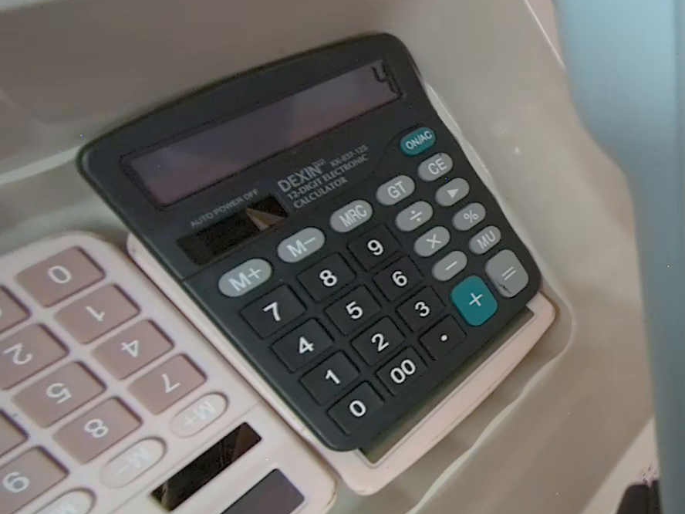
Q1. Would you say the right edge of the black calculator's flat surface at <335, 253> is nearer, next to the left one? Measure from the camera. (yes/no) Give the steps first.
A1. Normal (right, down, forward): [0.20, -0.02, -0.98]
Result: no

